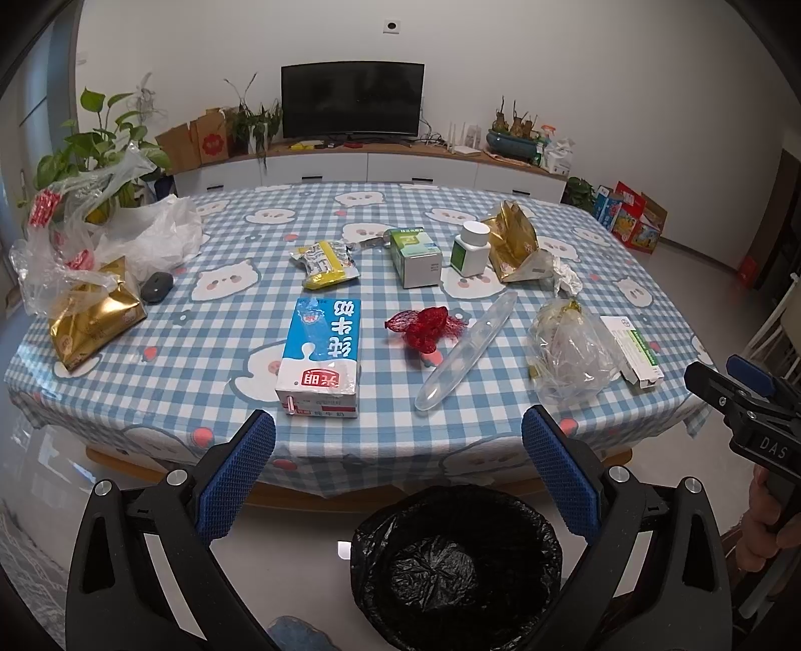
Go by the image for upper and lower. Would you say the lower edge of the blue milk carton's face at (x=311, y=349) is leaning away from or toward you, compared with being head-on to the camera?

Toward me.

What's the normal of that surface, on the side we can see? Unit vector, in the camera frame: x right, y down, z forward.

x=0.08, y=-0.69, z=-0.72

